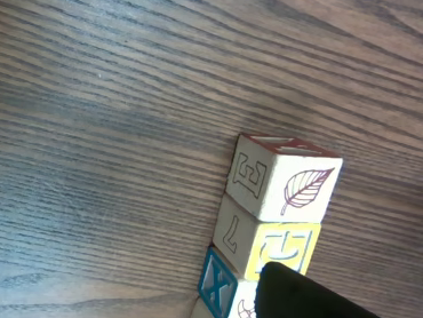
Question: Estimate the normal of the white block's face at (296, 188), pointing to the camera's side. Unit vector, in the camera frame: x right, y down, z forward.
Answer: [0.44, 0.34, -0.83]

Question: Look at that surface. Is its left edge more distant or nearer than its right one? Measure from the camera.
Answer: Nearer.

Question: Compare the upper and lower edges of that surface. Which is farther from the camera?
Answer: The lower edge.

